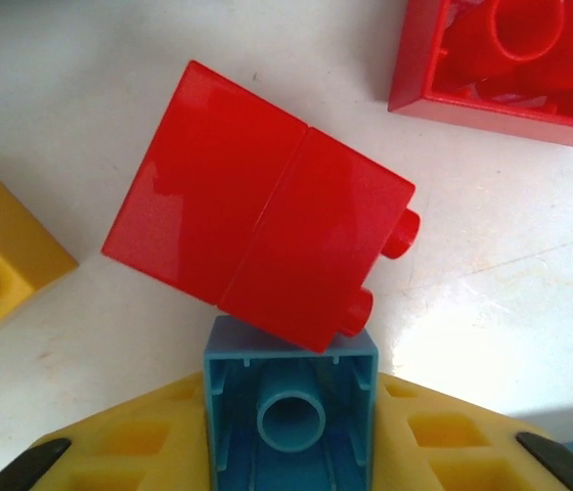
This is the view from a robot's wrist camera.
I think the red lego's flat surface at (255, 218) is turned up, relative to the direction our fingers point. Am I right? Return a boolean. True
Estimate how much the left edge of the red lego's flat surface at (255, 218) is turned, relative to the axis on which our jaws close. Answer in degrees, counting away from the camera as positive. -5
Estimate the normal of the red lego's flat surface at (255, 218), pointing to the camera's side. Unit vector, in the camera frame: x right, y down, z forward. [0.09, 0.20, -0.98]
